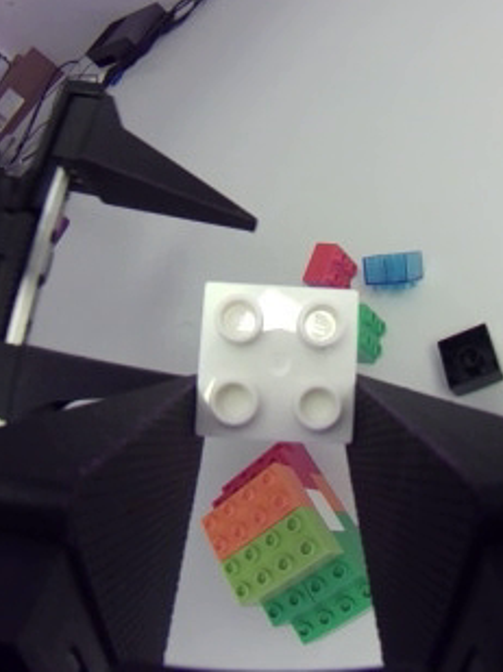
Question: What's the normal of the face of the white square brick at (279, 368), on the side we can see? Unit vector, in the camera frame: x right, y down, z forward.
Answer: (-0.01, 0.02, -1.00)

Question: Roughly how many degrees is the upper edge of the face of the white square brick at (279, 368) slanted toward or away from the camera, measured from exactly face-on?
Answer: 5 degrees toward

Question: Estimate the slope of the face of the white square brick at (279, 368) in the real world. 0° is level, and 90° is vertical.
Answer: 44 degrees

